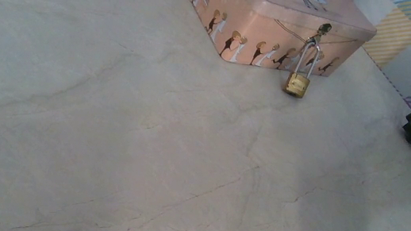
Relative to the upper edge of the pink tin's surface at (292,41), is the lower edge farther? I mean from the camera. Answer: Yes.
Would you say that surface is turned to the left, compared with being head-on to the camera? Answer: No.
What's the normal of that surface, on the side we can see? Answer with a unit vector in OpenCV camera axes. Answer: x=0.35, y=0.78, z=-0.51
